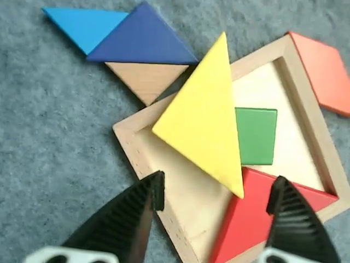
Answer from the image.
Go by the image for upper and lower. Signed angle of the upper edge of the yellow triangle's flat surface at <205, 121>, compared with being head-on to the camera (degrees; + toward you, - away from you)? 3
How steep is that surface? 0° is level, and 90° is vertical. 2°
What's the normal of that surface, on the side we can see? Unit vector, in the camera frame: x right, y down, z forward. (0.05, 0.09, -0.99)
